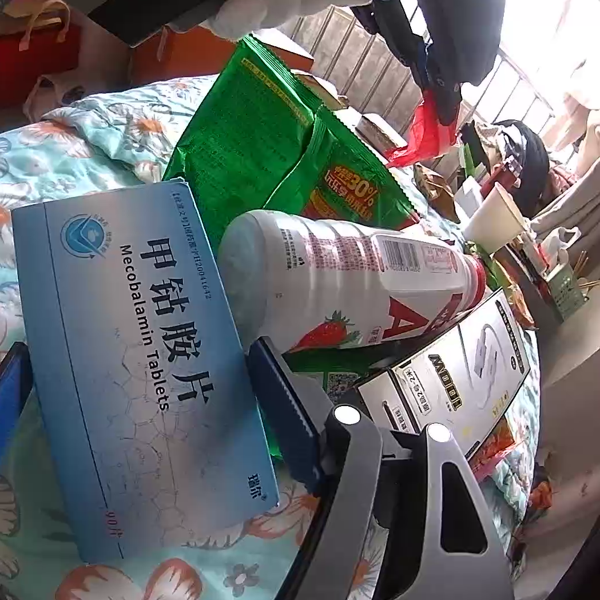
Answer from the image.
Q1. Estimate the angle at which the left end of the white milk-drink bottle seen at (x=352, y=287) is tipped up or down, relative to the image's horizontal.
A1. Up by 5°.

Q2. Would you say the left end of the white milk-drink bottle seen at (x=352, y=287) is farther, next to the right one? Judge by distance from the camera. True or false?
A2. False.

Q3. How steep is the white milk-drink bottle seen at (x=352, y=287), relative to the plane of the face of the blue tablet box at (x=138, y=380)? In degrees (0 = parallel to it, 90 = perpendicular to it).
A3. 4°.

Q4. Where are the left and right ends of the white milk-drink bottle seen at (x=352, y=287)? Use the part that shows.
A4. (x=215, y=275) and (x=484, y=297)

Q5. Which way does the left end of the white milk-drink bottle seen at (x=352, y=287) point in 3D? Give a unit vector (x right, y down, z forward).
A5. x=-0.85, y=-0.06, z=-0.52

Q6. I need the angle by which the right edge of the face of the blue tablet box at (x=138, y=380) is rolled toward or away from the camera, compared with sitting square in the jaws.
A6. Away by 3°.

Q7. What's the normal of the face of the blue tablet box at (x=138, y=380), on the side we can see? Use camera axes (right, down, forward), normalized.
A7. x=0.46, y=-0.30, z=-0.84

